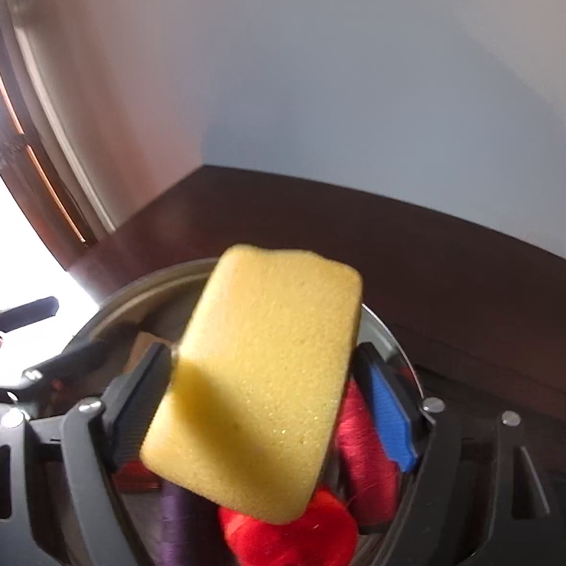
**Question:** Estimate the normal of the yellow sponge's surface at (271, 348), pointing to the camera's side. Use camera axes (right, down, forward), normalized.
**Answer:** x=-0.04, y=-0.42, z=-0.90

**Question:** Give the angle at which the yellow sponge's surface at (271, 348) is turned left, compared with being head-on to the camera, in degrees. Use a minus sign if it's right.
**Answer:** 4

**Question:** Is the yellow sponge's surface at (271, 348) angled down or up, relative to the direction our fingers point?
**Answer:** up

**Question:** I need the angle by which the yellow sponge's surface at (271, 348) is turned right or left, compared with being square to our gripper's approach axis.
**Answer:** 9° left

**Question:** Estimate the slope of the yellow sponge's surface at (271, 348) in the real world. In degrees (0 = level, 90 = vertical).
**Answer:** 19°

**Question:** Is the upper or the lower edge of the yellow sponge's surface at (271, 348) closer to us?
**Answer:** lower

